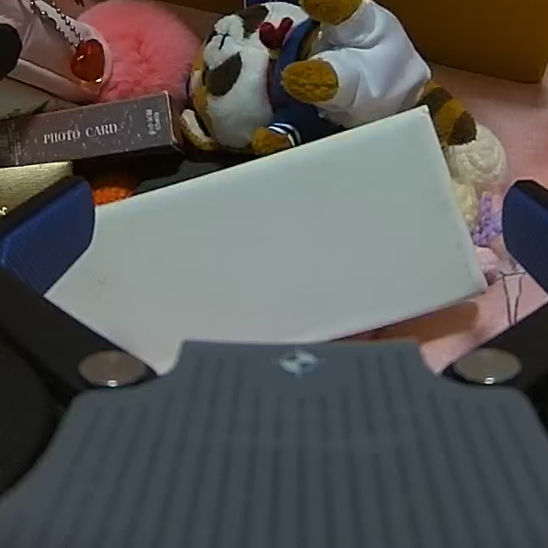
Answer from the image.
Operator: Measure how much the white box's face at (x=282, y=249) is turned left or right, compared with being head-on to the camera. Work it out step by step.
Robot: Normal (right, down, forward): (-0.21, 0.18, -0.96)
Result: 11° left.
